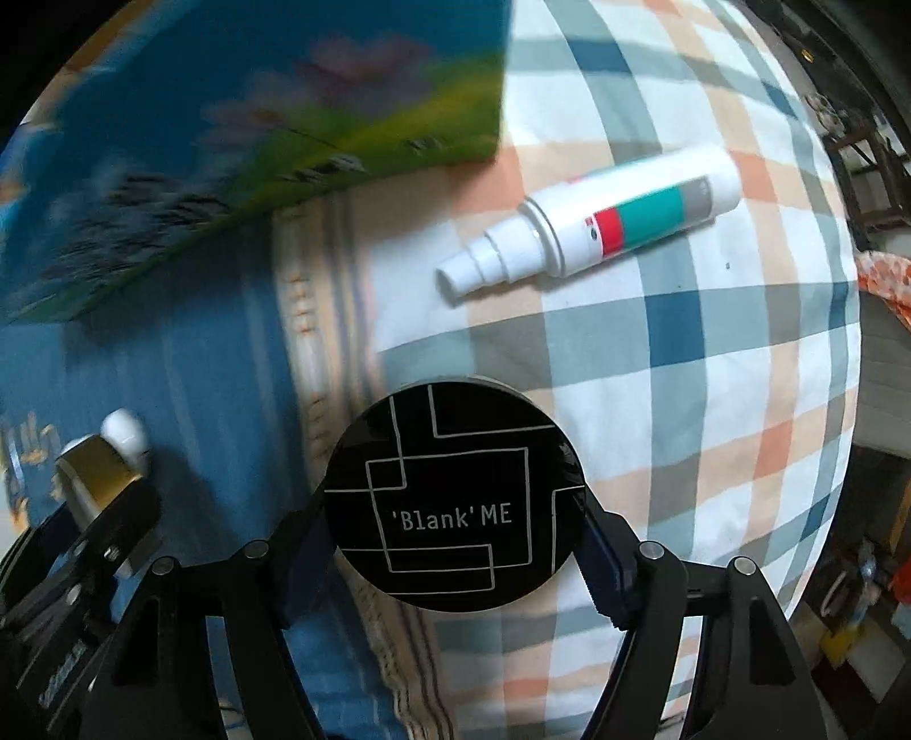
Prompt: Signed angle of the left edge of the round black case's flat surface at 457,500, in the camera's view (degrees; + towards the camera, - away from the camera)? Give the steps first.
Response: Normal (right, down, forward): (-0.02, 0.10, -0.99)
Result: -1

